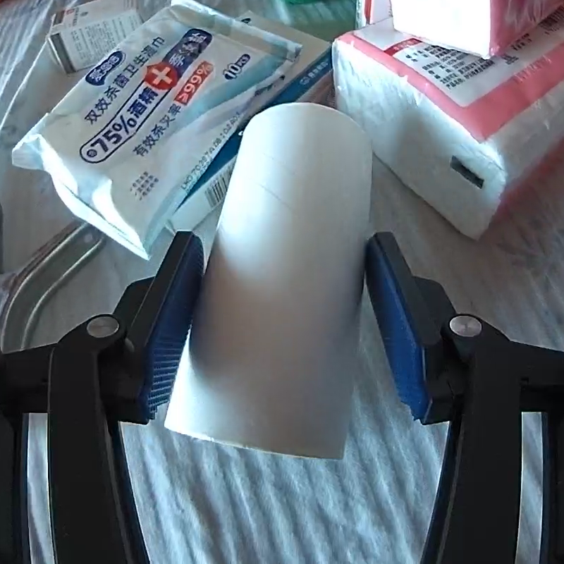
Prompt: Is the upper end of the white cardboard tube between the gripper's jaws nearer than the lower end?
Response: No

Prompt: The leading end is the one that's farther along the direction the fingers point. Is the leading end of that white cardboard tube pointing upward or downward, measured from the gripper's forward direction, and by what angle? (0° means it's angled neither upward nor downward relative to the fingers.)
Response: 34 deg up

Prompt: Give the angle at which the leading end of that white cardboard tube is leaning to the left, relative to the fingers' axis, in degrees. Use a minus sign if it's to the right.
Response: -10

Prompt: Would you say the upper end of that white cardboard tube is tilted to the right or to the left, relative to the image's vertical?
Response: Right

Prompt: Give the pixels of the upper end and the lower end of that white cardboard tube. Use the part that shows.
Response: <311, 103> and <255, 450>

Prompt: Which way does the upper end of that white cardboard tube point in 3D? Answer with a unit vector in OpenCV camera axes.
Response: (0.15, -0.93, 0.35)

